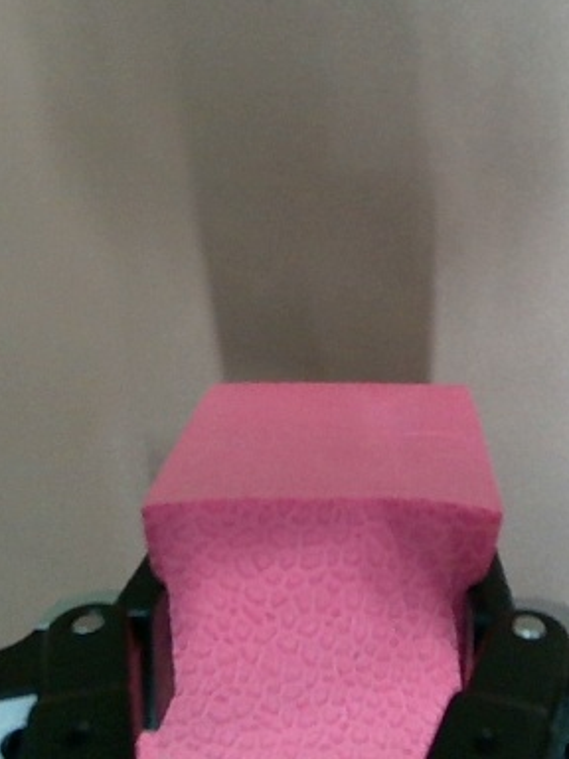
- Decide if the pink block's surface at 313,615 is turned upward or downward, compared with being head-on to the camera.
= Downward
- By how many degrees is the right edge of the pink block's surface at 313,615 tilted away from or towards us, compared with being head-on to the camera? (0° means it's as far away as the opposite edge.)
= 4° towards us
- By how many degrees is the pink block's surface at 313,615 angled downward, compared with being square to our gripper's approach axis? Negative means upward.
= 6
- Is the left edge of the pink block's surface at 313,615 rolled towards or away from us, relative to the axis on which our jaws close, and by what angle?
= 1° towards us
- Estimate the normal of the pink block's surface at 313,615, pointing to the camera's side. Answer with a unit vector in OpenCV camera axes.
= [-0.09, 0.30, -0.95]
